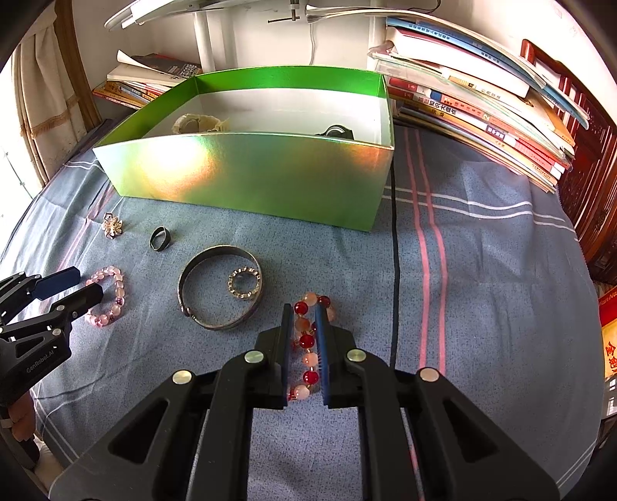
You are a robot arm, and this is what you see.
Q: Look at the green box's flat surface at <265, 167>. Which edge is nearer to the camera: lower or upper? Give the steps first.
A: Normal (right, down, forward): x=-0.23, y=0.82, z=-0.53
Result: the upper edge
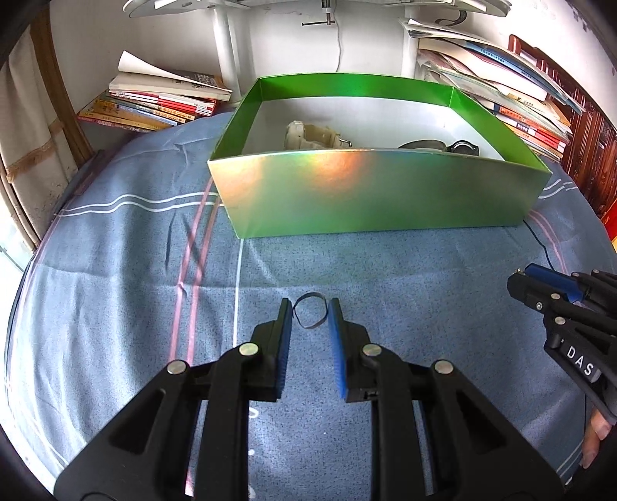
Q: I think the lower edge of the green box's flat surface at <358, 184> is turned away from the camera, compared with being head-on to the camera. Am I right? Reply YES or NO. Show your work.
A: Normal (right, down, forward): x=0.03, y=0.83, z=-0.56
Result: YES
